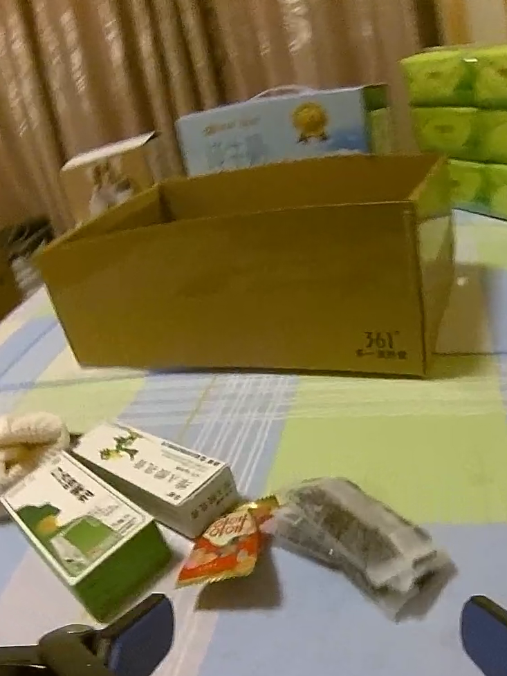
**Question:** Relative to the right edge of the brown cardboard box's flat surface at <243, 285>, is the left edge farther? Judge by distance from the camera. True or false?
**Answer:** true

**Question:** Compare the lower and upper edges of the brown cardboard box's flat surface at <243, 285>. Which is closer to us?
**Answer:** the upper edge

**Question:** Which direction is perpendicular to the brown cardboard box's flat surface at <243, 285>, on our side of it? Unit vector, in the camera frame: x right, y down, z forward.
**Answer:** x=-0.39, y=0.51, z=-0.77

